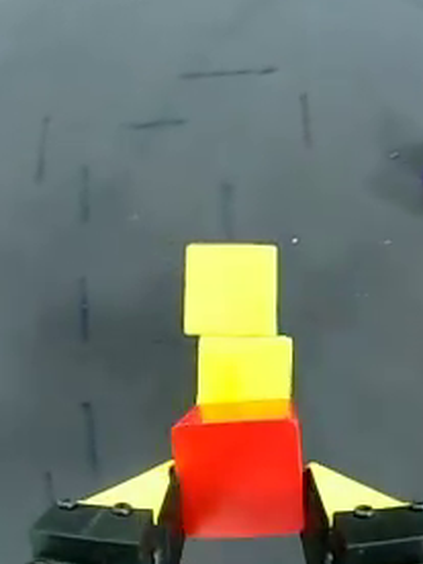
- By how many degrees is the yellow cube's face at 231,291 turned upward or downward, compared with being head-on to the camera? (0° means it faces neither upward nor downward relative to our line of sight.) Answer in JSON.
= {"direction": "up", "degrees": 5}
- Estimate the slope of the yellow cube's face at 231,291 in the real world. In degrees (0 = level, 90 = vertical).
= 1°
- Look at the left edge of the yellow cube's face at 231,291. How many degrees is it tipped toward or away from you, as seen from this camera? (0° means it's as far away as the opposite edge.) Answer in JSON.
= {"direction": "away", "degrees": 3}
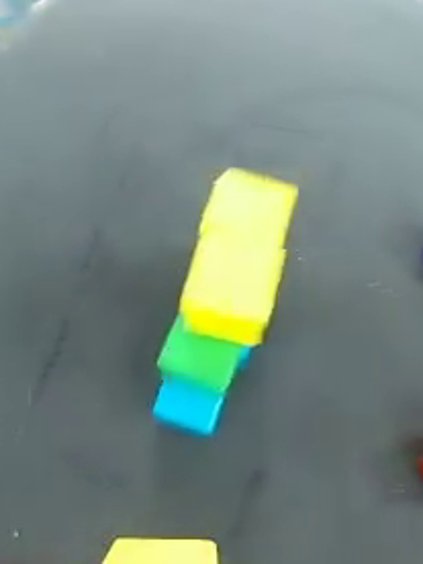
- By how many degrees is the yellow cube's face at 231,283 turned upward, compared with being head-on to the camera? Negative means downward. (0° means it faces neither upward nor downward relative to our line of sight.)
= 24
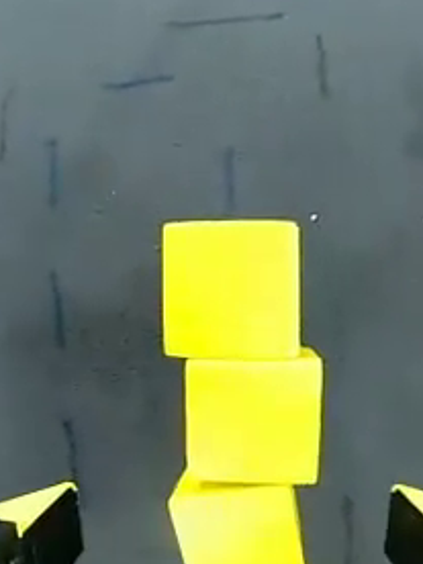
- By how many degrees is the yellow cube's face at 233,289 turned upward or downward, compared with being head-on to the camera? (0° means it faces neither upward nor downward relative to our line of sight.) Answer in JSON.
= {"direction": "up", "degrees": 3}
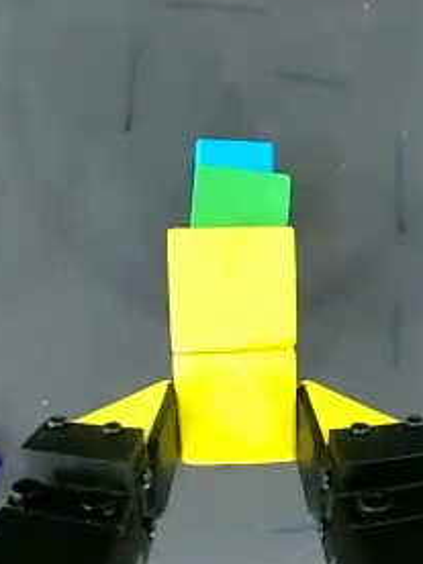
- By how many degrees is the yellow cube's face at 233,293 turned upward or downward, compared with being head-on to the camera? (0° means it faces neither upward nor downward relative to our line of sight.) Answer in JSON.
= {"direction": "down", "degrees": 4}
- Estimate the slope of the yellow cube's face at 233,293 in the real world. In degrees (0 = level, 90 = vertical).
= 4°
